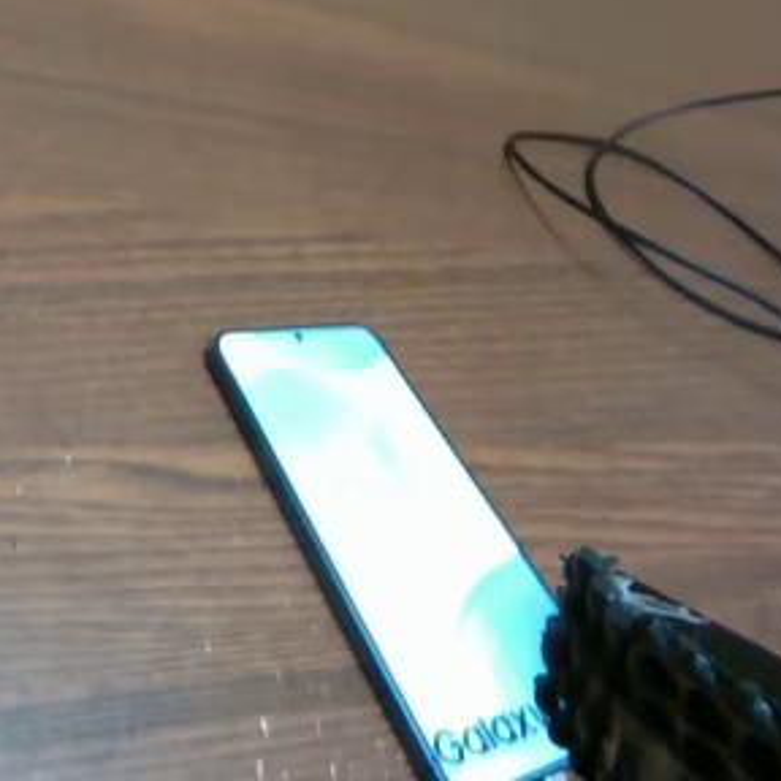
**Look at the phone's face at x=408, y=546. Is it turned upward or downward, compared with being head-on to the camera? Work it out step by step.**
Normal (right, down, forward): x=0.49, y=-0.62, z=-0.60
Result: Upward

